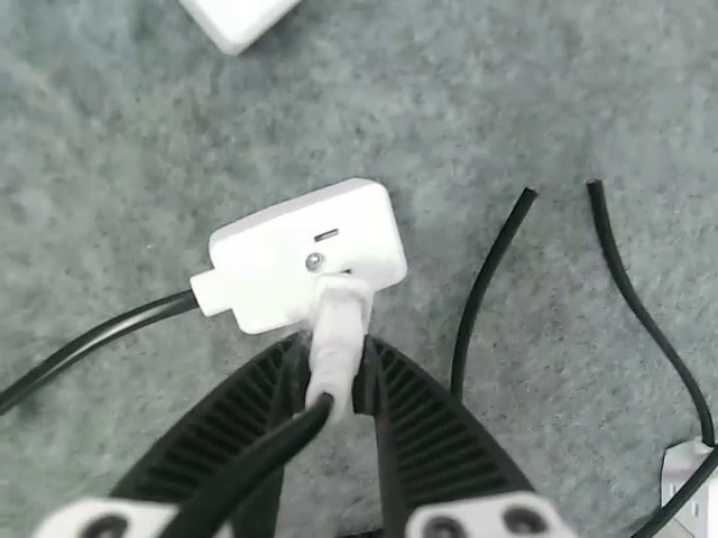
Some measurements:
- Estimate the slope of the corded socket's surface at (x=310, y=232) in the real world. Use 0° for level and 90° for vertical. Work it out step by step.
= Normal (right, down, forward): [0.22, 0.30, -0.93]
Up: [0.29, 0.24, -0.93]
Result: 5°
